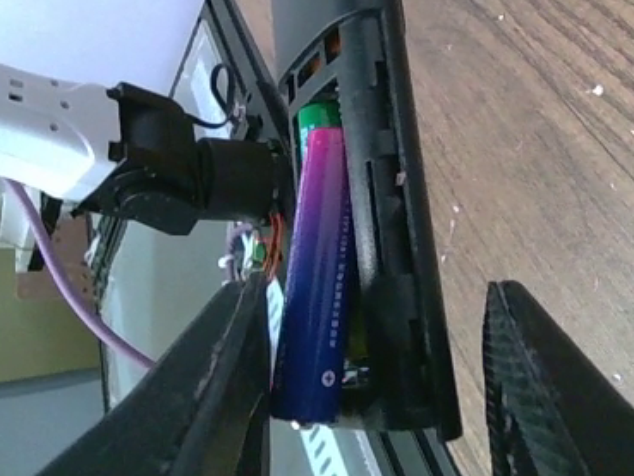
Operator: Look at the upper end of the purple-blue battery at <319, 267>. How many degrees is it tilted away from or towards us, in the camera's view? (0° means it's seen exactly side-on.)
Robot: away by 11 degrees
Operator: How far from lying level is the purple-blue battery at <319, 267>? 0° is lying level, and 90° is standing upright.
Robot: 9 degrees
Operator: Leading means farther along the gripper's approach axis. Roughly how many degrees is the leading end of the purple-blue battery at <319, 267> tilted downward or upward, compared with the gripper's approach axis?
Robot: up by 39 degrees
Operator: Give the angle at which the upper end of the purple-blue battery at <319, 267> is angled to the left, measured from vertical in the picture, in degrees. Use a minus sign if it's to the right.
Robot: -5
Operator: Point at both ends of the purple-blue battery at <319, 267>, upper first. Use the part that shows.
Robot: <331, 127> and <306, 423>
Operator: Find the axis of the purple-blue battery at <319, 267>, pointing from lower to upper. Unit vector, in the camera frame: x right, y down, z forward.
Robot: (0.08, -0.97, 0.22)
